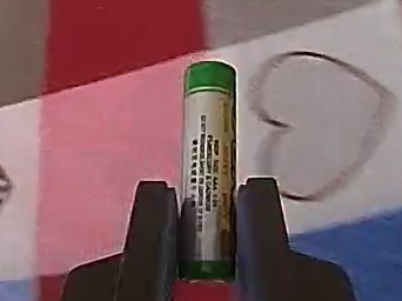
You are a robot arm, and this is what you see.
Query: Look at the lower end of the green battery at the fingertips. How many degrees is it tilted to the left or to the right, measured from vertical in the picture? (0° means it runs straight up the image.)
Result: left by 2°
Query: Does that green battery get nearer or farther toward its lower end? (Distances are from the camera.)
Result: nearer
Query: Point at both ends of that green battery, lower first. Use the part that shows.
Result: (203, 282) and (212, 60)
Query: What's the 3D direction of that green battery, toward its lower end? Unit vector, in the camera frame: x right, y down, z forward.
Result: x=-0.04, y=0.84, z=-0.53
